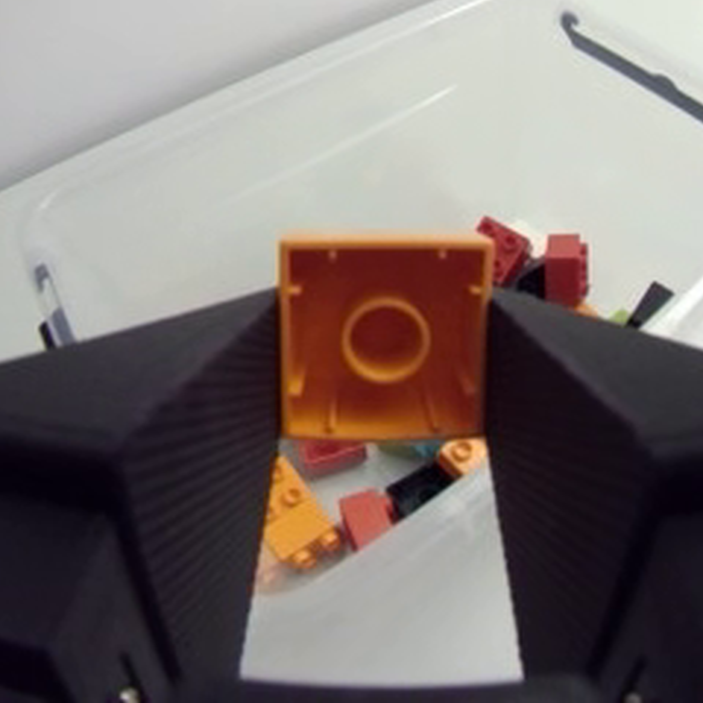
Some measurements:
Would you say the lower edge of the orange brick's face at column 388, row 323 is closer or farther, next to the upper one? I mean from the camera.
Farther.
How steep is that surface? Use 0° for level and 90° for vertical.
48°.
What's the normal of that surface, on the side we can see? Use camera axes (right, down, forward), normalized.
x=-0.04, y=0.28, z=-0.96
